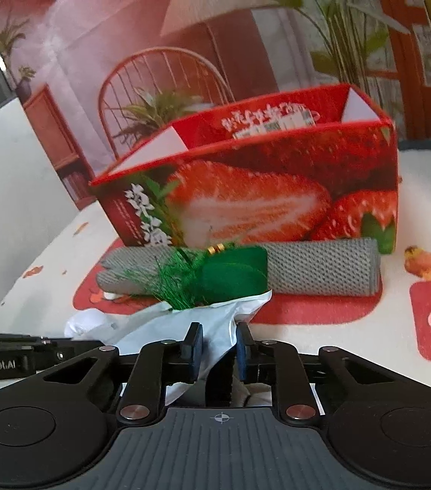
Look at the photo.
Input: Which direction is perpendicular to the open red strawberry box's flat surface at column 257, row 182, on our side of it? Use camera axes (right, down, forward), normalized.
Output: (-0.30, 0.63, -0.71)
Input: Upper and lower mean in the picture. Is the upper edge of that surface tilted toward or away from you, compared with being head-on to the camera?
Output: toward
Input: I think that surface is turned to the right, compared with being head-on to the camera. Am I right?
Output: no
